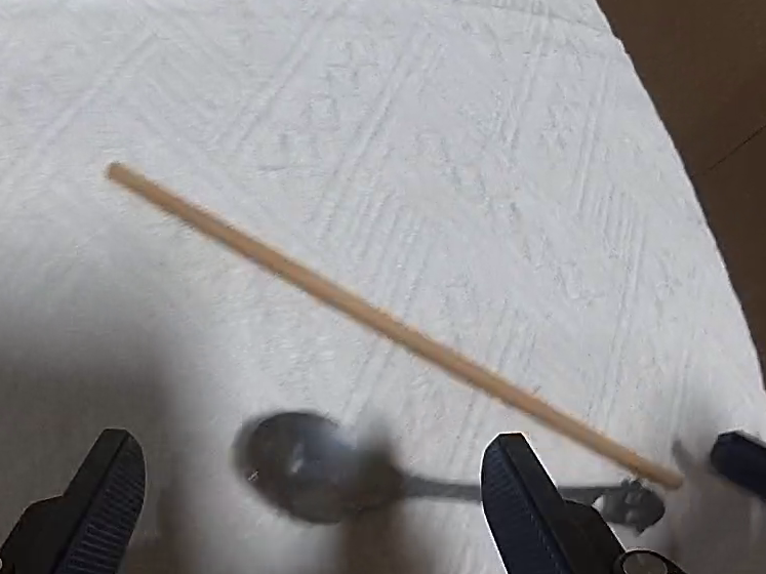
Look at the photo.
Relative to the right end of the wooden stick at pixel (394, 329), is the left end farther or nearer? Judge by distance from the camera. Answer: nearer
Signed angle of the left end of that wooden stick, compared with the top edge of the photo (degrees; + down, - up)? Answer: -29
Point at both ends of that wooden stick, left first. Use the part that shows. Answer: (107, 168) and (680, 488)
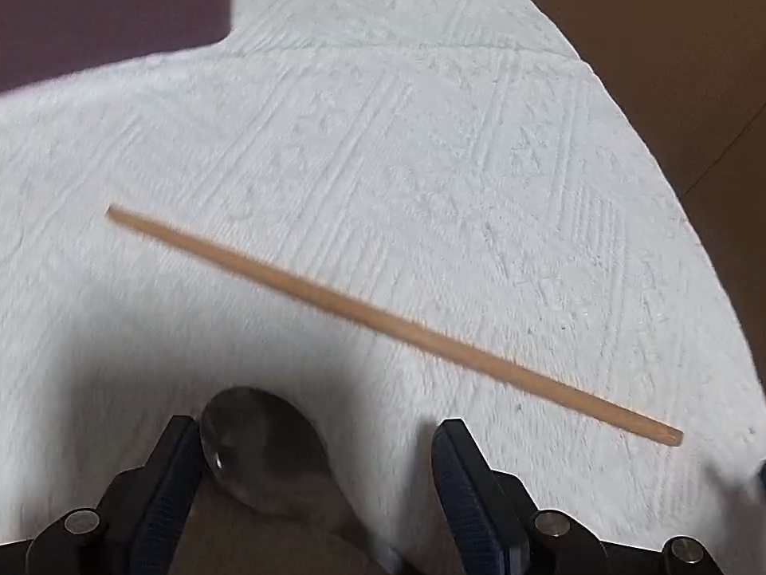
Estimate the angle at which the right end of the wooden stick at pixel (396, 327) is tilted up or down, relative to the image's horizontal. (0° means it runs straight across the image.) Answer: down by 22 degrees
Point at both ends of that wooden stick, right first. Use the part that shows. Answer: (681, 443) and (107, 210)
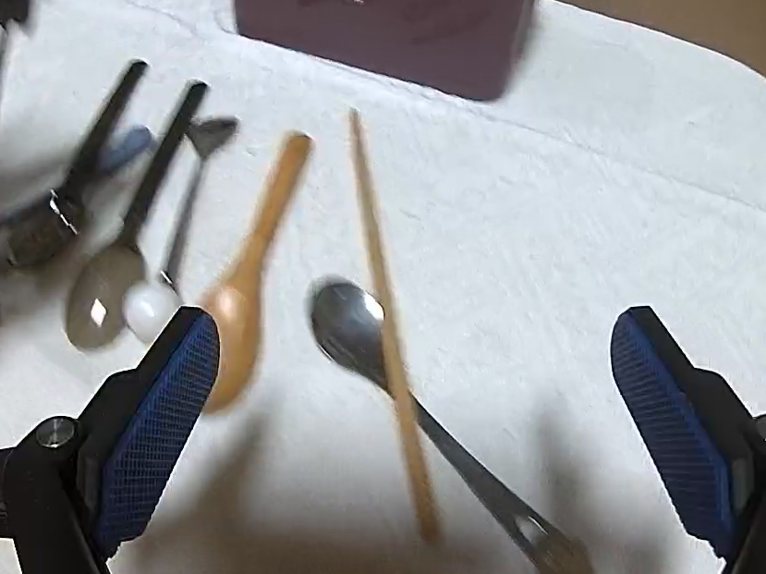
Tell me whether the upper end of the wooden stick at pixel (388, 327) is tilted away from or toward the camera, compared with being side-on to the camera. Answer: away
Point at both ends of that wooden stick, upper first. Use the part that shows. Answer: (352, 109) and (431, 541)
